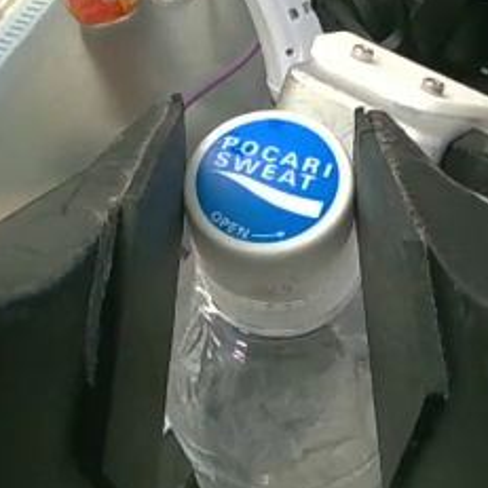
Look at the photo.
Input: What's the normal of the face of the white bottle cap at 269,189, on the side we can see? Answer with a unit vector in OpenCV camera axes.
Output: (-0.08, -0.42, -0.91)
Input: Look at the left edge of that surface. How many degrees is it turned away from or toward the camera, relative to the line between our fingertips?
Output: 3 deg away.
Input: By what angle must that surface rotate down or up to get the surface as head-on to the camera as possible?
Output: Turn it 28 deg down.
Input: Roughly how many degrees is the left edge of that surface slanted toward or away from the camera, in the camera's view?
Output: 4 deg away.
